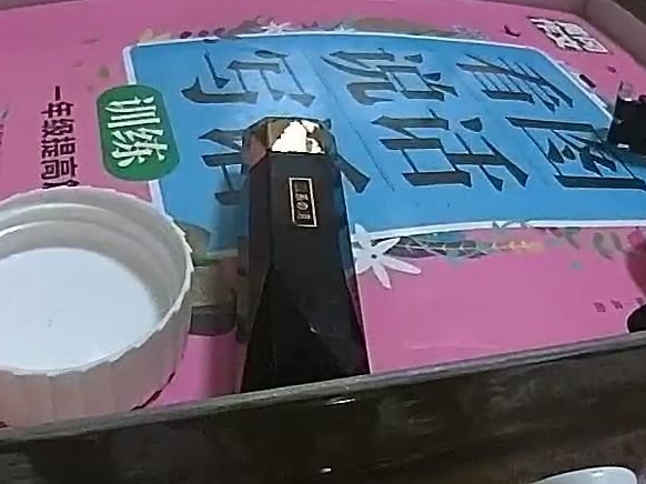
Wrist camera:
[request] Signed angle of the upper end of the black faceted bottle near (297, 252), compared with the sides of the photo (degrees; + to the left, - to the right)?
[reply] 2
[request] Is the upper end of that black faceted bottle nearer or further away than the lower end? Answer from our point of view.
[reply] further away
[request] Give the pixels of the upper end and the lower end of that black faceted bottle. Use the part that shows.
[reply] (294, 116) and (301, 388)
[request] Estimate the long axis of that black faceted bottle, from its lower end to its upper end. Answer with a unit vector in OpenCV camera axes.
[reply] [-0.04, -0.71, 0.70]
